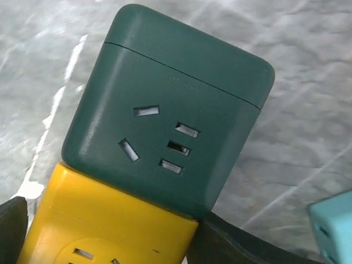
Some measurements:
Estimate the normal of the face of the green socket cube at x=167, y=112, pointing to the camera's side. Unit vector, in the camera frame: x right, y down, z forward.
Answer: (0.18, -0.01, -0.98)
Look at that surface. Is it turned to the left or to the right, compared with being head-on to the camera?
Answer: To the right.
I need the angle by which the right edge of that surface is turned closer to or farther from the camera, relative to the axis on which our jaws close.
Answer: 1° closer to the camera.
